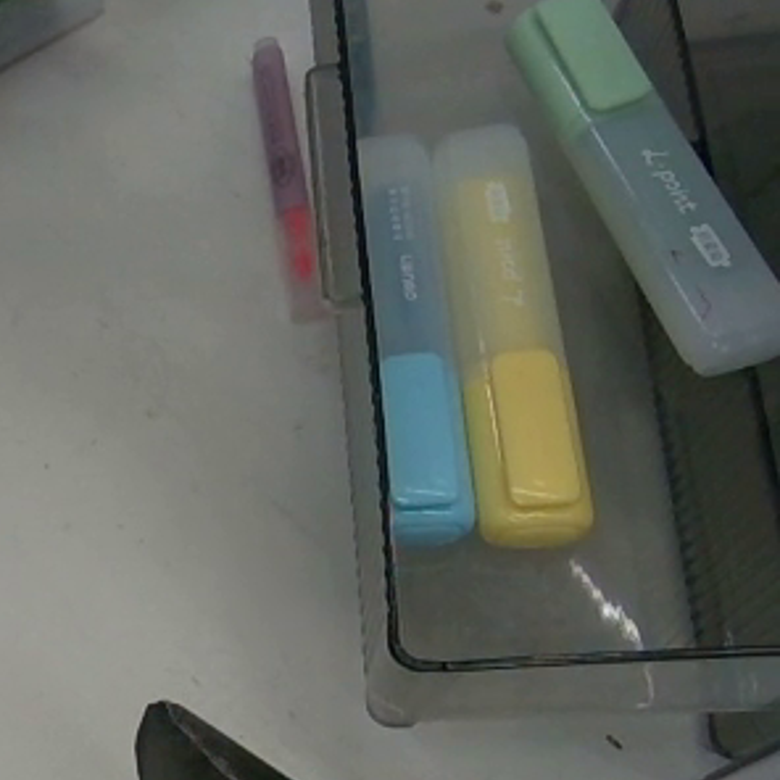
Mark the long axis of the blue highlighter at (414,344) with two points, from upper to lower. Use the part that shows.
(391,131) and (434,545)

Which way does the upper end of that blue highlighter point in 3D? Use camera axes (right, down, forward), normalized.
[-0.10, -0.84, 0.53]

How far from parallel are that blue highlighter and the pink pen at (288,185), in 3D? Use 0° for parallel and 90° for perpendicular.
6°

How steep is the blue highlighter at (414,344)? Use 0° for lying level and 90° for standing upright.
1°

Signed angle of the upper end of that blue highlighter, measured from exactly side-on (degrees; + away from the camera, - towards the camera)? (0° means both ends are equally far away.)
35

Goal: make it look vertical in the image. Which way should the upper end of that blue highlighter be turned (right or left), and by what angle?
Turn it right by 6°

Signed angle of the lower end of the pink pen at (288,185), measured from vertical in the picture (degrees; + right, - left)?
9

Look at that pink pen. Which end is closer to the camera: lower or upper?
Lower

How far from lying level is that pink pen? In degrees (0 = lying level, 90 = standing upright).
3°

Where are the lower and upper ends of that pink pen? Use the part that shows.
(310,321) and (264,39)

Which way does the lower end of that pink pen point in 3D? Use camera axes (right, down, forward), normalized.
[0.18, 0.87, -0.46]

